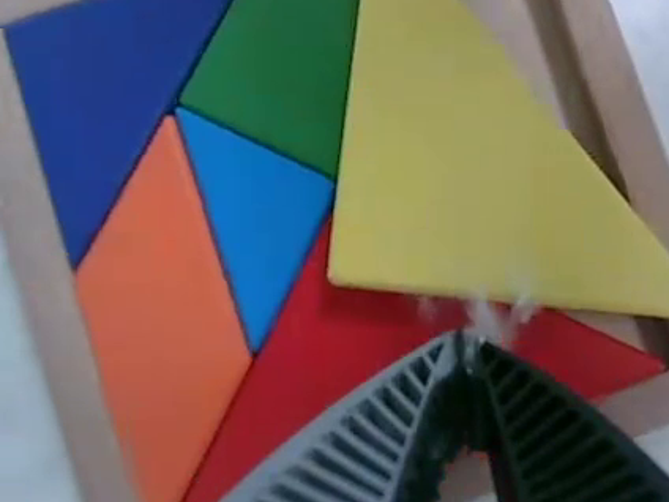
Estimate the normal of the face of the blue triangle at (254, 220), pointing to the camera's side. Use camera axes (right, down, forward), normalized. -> [-0.14, 0.05, -0.99]
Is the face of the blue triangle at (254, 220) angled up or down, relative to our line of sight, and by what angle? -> down by 1°
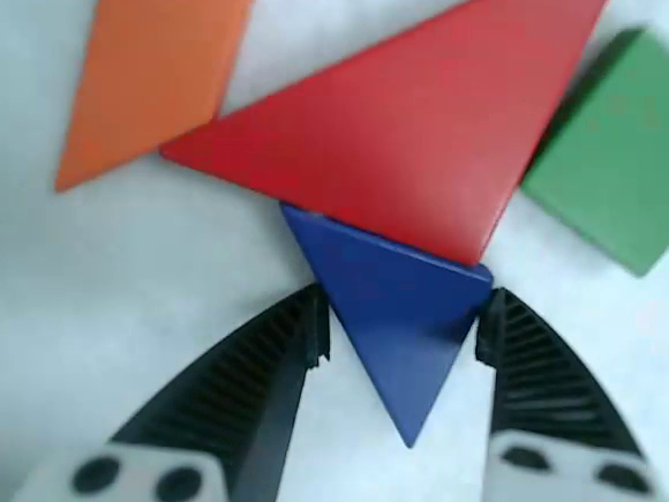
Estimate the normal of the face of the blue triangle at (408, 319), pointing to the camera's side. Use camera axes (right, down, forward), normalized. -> [0.00, 0.39, -0.92]
